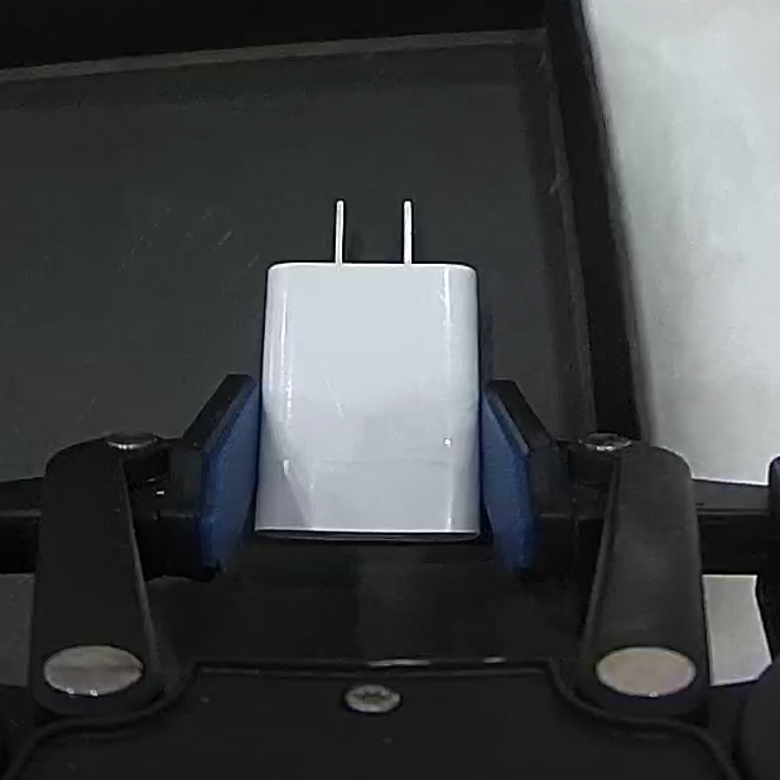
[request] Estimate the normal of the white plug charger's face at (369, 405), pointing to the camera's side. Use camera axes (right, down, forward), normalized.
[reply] [-0.04, -0.24, -0.97]
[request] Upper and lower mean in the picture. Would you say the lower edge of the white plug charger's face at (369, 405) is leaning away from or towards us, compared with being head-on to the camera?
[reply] Towards us.
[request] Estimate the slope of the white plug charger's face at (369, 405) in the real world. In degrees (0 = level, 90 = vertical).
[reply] 1°.
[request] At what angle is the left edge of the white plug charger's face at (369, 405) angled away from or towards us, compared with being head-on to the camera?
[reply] Away from us by 4°.
